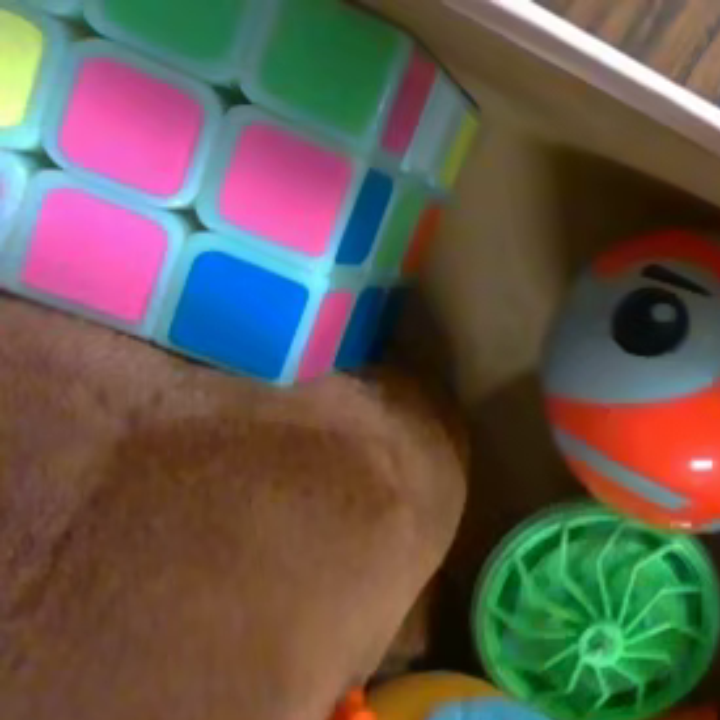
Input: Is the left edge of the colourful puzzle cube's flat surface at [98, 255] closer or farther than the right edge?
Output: farther
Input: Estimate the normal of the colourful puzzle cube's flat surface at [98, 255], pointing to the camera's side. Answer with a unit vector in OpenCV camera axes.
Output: x=-0.29, y=0.10, z=-0.95
